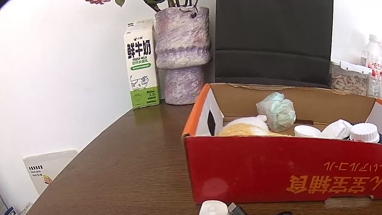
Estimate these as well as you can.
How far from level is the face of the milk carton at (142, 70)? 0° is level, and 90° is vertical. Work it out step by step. Normal (right, down, forward): x=0.03, y=0.25, z=-0.97
Up: x=-0.10, y=-0.96, z=-0.27
Result: 89°
